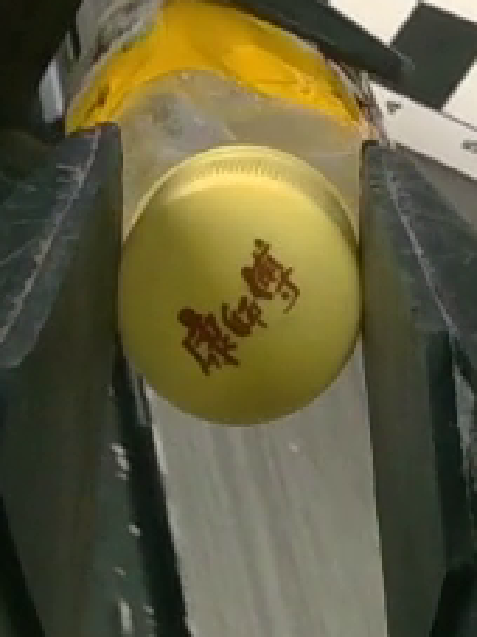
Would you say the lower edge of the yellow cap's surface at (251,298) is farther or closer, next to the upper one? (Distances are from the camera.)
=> farther
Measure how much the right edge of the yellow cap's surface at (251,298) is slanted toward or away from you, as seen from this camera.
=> 0 degrees
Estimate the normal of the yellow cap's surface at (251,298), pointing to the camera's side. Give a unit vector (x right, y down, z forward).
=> x=0.00, y=0.29, z=-0.96
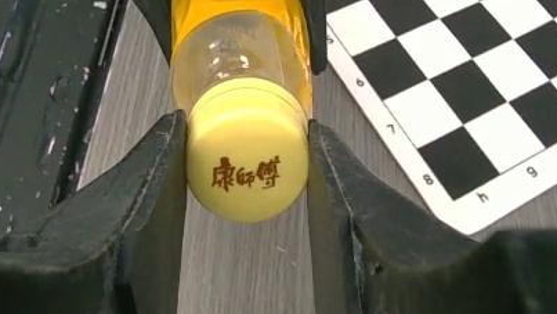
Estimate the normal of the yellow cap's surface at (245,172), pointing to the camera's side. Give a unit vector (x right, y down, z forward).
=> x=0.13, y=0.53, z=-0.84
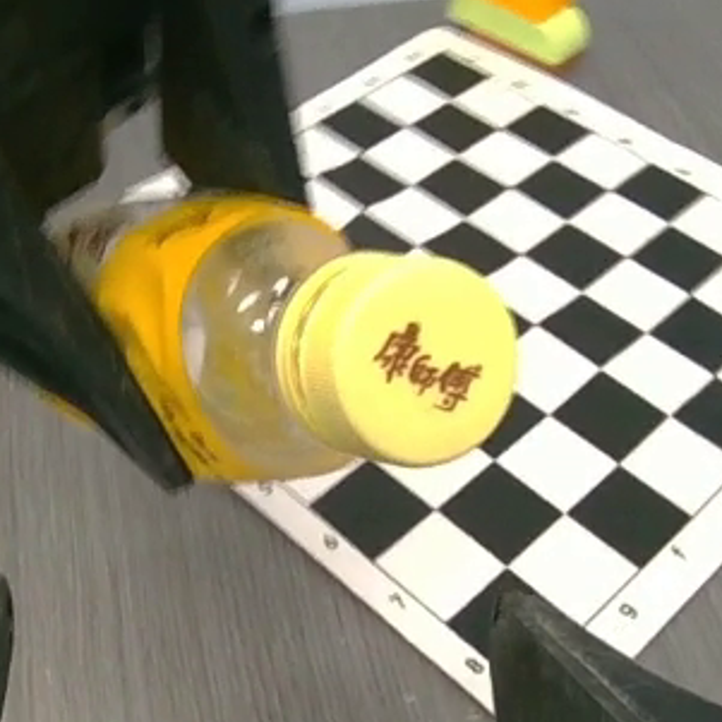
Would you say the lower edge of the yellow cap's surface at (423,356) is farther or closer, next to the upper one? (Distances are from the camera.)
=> farther
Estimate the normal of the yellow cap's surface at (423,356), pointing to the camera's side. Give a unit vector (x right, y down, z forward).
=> x=0.38, y=0.14, z=-0.91
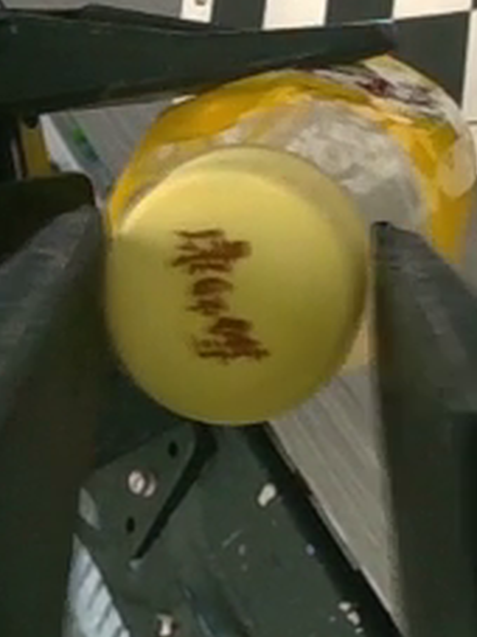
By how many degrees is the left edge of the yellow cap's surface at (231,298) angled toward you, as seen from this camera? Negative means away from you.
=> -6
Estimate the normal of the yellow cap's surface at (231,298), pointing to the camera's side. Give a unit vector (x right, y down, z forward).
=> x=-0.10, y=0.39, z=-0.91
